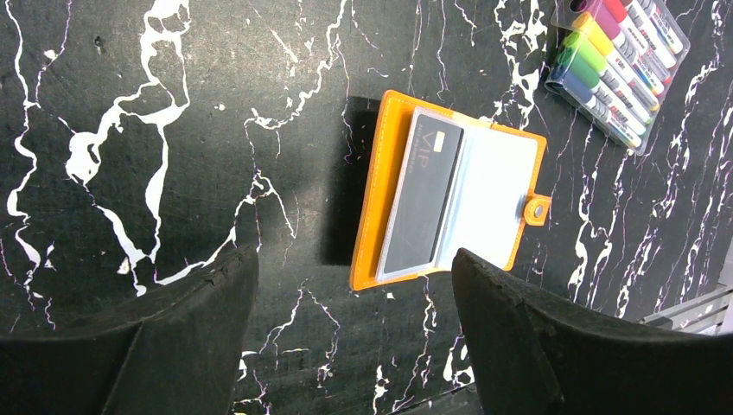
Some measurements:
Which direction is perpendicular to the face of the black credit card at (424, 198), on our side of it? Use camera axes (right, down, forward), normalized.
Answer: [0.71, 0.27, -0.65]
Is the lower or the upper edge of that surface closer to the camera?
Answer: the upper edge
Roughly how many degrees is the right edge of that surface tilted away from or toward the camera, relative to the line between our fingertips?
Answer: 44 deg away from the camera
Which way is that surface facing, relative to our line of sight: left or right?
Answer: right
